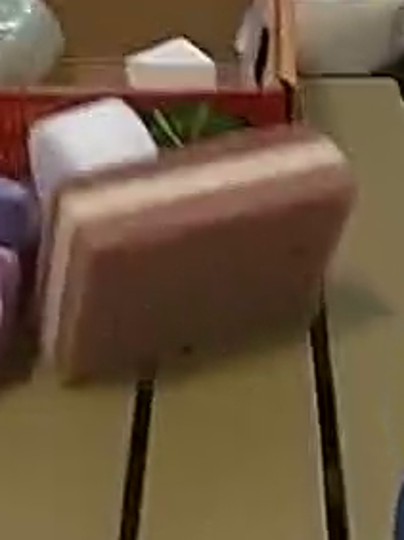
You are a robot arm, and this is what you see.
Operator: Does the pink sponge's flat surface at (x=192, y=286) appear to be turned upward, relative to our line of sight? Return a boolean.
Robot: False
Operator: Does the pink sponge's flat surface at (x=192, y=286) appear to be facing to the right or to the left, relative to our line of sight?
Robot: Right
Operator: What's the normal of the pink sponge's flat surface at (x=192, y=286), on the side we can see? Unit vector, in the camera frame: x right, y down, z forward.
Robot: [0.39, 0.70, -0.60]
